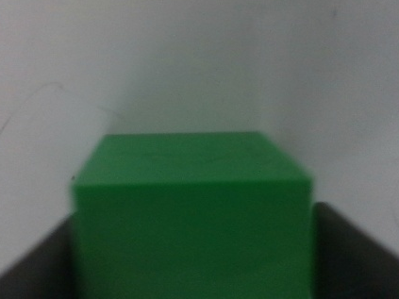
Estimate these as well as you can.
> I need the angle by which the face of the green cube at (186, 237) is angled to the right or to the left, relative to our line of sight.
5 degrees to the right
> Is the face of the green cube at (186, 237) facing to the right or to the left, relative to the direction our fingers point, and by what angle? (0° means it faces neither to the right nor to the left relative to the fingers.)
5 degrees to the right
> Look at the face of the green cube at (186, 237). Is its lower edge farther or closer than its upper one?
farther
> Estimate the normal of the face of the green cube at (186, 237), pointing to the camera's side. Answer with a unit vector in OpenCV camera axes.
(0.11, 0.21, -0.97)
